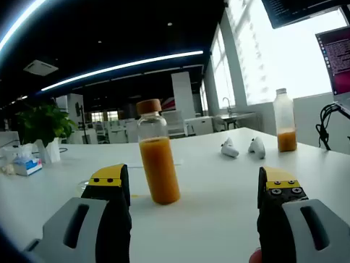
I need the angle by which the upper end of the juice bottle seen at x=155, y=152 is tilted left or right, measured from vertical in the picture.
left by 11°

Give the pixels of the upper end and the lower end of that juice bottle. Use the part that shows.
x=148, y=100 and x=167, y=203

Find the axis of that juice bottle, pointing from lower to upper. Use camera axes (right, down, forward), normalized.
[-0.15, -0.99, -0.06]

